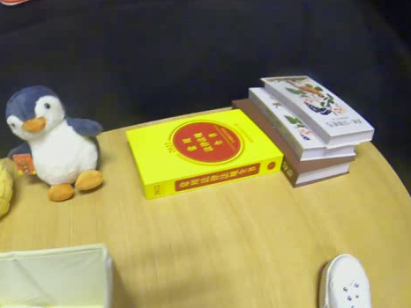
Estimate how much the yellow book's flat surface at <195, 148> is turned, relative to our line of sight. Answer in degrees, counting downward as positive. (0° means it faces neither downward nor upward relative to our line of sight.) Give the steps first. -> Normal (right, down, forward): [0.02, -0.78, -0.63]
Result: -52
